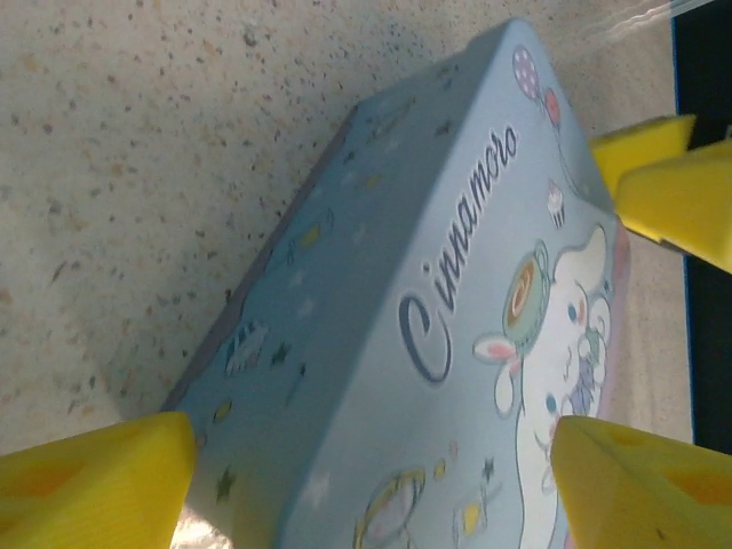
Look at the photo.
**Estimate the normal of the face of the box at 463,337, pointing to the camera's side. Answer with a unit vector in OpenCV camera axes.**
x=0.68, y=-0.07, z=-0.73

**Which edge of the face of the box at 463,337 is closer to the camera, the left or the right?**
Left.

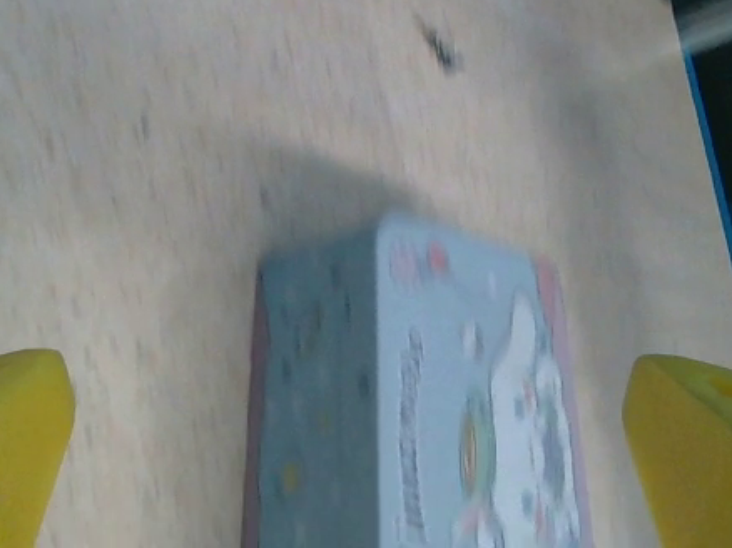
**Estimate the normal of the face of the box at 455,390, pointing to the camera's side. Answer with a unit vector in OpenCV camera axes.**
x=0.70, y=-0.16, z=-0.69

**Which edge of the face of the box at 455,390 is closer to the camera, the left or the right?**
Left.

